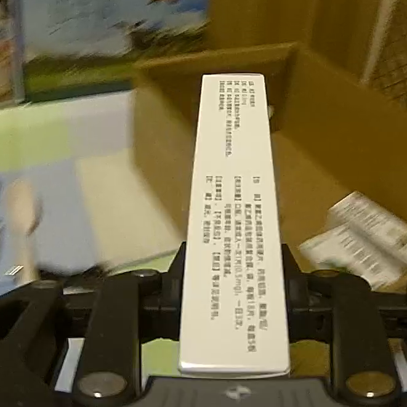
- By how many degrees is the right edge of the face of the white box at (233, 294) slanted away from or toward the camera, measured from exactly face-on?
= toward by 1°
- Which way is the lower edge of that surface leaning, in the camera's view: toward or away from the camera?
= toward
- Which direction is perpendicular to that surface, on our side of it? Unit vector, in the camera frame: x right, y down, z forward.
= [-0.05, -0.72, -0.70]
